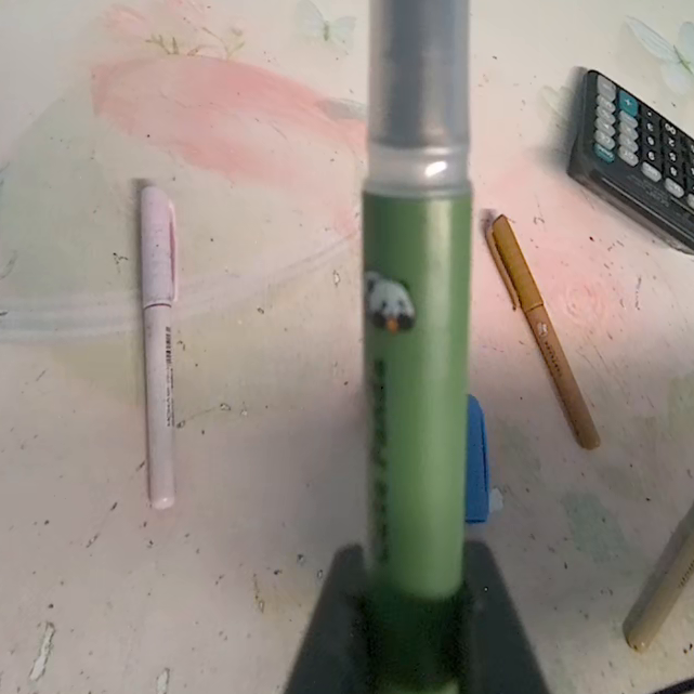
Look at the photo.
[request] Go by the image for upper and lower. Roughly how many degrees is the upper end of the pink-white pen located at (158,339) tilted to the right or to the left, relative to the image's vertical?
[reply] Left by 1°.
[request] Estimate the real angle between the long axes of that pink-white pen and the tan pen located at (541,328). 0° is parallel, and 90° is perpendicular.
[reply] 16°.
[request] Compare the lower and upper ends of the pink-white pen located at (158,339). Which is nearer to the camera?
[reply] Lower.
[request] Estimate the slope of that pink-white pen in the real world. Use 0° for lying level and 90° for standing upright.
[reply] 0°.
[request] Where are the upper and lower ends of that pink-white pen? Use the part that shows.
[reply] (156,184) and (161,508)
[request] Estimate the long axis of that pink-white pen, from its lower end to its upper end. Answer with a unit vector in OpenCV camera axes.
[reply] x=-0.15, y=-0.95, z=0.27
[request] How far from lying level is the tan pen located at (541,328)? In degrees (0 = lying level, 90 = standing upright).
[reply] 2°.
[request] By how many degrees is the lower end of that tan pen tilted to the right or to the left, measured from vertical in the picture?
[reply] Right by 24°.
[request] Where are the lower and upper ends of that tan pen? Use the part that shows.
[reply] (594,448) and (492,218)
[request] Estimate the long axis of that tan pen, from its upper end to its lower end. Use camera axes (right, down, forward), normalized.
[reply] x=0.38, y=0.92, z=-0.11
